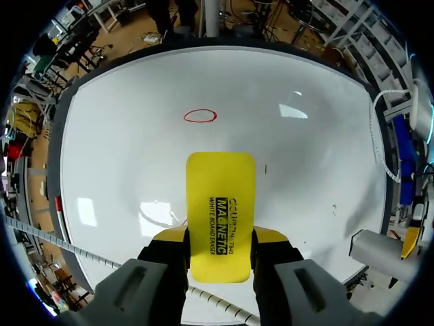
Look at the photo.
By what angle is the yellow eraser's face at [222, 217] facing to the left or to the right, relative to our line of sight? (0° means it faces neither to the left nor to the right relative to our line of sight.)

1° left

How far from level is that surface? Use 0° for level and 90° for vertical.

3°

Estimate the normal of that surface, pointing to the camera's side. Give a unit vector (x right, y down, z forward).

x=-0.05, y=-0.11, z=-0.99

